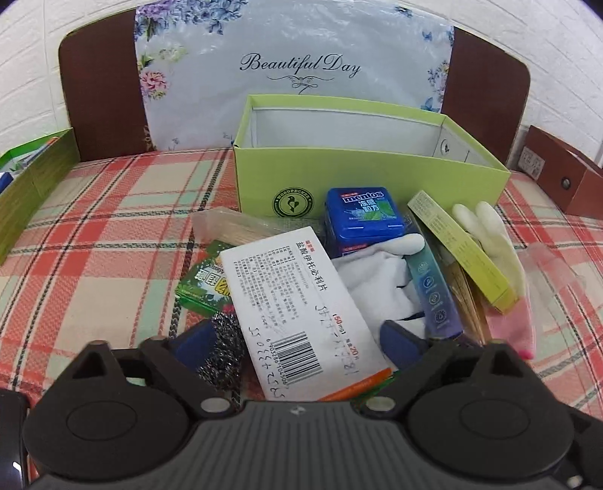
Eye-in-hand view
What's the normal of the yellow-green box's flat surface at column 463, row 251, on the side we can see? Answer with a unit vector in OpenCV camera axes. [-0.75, -0.30, -0.59]
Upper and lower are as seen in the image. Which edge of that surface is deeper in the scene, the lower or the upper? Upper.
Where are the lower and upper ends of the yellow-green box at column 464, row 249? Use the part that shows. column 510, row 307 and column 414, row 195
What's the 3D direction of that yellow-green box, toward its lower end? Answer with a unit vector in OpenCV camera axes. [0.28, 0.65, -0.70]
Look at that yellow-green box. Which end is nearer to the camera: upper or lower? Lower.
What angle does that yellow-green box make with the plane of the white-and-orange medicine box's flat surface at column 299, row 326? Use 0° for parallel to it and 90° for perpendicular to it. 7 deg.
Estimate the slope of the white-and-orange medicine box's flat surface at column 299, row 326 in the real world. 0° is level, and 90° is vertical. 6 deg.
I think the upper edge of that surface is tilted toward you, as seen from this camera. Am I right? No.
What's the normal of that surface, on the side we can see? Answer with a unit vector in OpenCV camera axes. [0.03, -0.64, -0.77]
